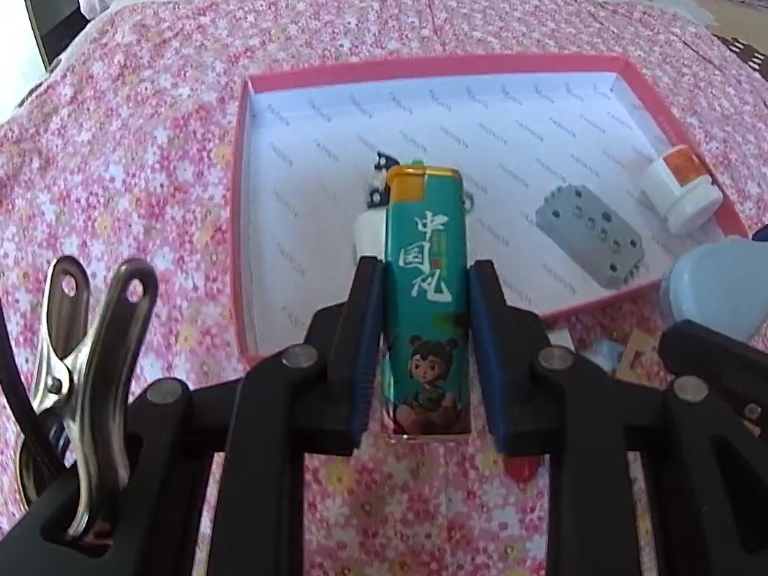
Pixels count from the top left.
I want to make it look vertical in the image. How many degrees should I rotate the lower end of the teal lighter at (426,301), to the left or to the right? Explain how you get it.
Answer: Ends: lower (427,436); upper (424,165)
Result: Turn it 1° to the left
